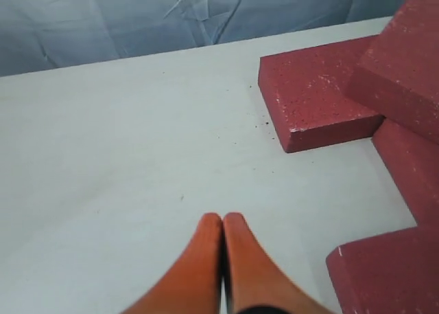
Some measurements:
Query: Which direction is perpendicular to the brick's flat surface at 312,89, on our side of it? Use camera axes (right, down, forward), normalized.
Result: x=-0.02, y=-0.48, z=-0.88
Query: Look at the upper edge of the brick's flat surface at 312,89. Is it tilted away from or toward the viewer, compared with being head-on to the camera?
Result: away
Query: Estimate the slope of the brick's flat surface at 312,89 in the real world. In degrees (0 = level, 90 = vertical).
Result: 0°
